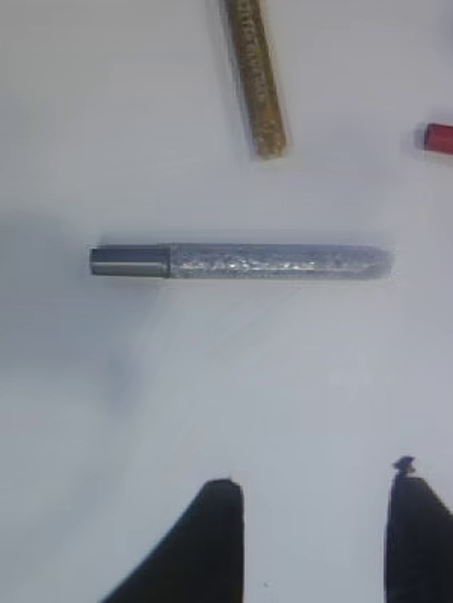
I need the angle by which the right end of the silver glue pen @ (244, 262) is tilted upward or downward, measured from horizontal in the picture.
0 degrees
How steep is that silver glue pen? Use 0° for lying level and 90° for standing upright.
0 degrees
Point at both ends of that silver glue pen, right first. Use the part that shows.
(391, 263) and (91, 260)
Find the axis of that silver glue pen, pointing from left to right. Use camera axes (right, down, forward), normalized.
(1.00, 0.00, -0.01)
